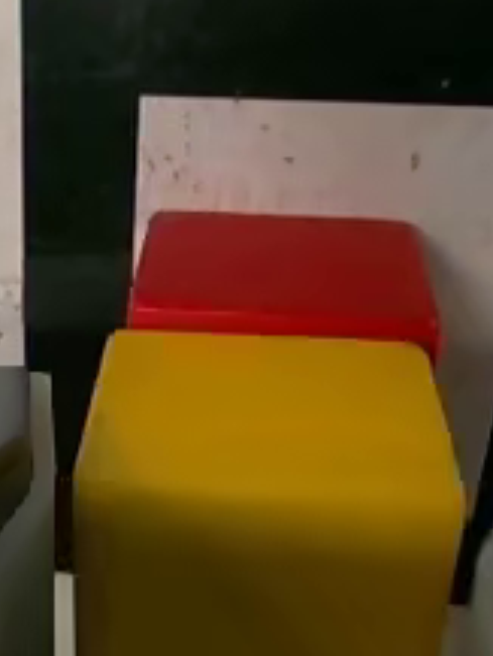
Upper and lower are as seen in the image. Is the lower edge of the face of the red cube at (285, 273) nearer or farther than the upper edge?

nearer

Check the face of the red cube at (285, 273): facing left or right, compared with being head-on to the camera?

right

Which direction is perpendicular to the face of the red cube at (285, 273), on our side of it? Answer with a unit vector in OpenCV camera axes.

x=0.09, y=-0.91, z=-0.40

